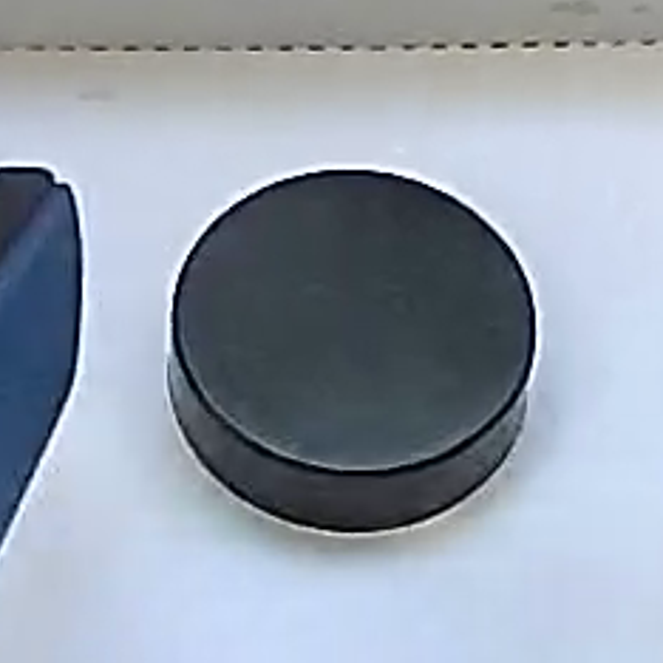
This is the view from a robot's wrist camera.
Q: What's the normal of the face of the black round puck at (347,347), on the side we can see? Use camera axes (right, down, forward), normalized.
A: x=0.05, y=-0.46, z=-0.89
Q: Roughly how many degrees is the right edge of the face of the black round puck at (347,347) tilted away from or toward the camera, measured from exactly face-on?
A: away by 4 degrees
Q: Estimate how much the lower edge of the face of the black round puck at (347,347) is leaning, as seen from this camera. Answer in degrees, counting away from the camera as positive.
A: -27
